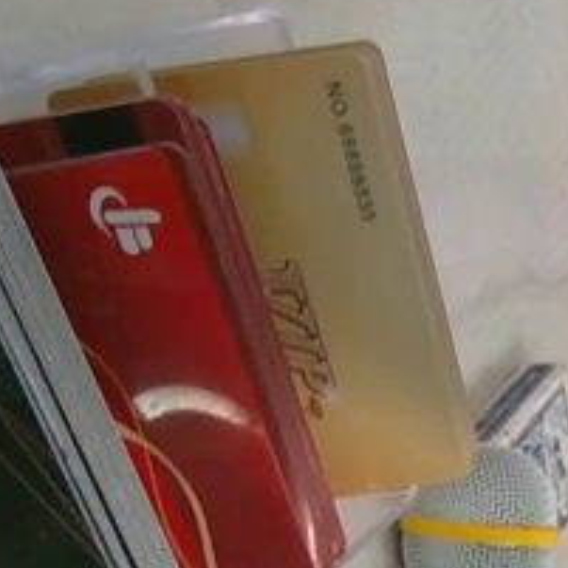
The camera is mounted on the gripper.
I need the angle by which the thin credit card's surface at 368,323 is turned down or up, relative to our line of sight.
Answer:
8° down.
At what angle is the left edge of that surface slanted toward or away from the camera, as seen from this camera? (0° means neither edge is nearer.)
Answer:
5° toward.
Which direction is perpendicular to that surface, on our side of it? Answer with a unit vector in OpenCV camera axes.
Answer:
(0.01, 0.12, -0.99)
